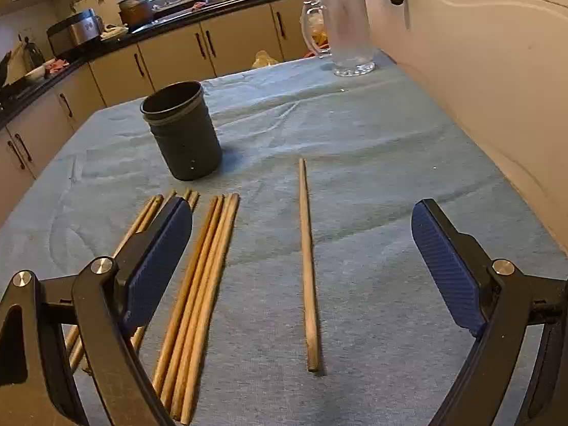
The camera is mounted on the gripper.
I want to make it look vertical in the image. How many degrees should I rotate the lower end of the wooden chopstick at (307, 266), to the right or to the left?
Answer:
Turn it left by 3 degrees
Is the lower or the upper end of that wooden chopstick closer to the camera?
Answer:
Lower
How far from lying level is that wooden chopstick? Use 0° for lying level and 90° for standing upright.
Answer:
2 degrees
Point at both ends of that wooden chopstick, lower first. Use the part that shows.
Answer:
(314, 371) and (301, 158)
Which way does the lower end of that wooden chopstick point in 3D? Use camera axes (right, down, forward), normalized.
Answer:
(-0.01, 0.70, -0.72)
